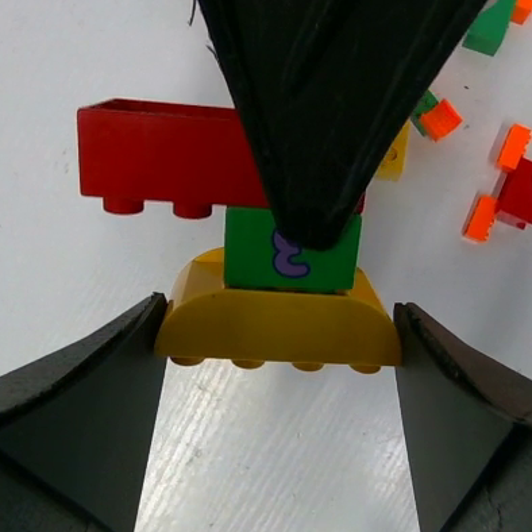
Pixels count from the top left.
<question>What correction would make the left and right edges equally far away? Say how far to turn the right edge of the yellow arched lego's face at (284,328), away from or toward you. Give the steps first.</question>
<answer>Normal (right, down, forward): x=0.00, y=0.29, z=-0.96
Result: Turn it 2 degrees toward me.</answer>
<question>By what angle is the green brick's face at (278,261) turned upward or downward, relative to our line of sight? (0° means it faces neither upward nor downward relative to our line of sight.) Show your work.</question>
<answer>Normal (right, down, forward): x=-0.01, y=0.32, z=-0.95
Result: 18 degrees down.</answer>
